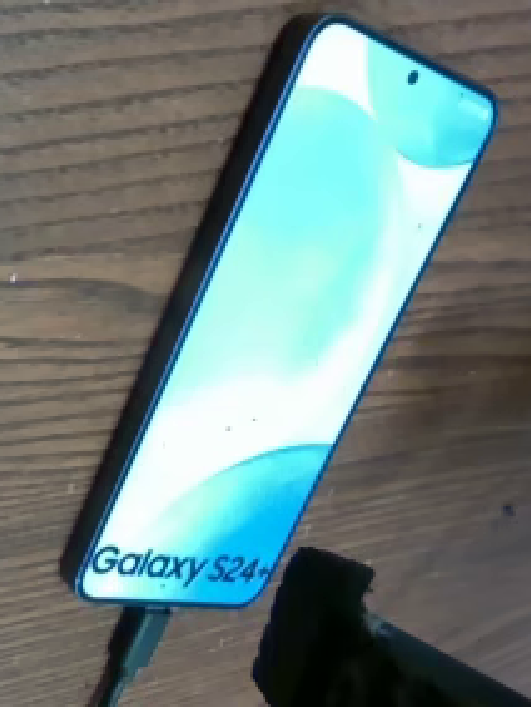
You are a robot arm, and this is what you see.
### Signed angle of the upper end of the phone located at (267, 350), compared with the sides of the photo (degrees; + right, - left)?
27

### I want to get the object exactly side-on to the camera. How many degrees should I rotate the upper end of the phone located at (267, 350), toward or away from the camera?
Turn it 4° away from the camera.

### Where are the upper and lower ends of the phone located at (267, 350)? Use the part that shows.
(424, 34) and (129, 623)

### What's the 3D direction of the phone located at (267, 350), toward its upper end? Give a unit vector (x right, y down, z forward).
[0.41, -0.91, -0.07]

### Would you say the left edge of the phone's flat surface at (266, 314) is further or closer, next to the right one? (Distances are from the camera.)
Closer.

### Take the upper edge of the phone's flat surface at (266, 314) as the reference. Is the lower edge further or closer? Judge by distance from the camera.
Further.

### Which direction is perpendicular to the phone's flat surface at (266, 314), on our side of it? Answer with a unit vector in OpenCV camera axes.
[0.69, 0.35, -0.64]

